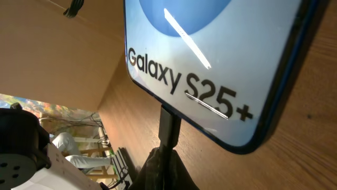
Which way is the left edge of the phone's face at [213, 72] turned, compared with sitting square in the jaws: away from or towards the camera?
Away
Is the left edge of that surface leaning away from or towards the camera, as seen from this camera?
Away
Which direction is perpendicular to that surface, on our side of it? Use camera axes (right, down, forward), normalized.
x=-0.79, y=0.19, z=-0.59
